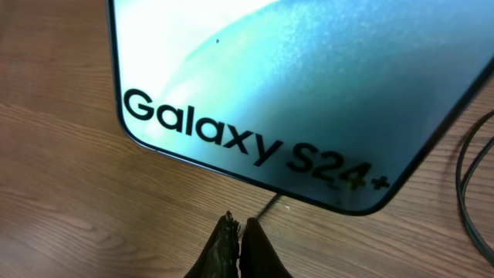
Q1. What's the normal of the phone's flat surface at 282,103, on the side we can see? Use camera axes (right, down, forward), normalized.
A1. x=-0.22, y=0.49, z=-0.85

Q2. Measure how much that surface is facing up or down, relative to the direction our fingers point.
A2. 5° down

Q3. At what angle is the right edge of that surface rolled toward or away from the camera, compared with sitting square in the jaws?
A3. 13° toward

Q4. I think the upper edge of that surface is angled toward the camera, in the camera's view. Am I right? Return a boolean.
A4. true

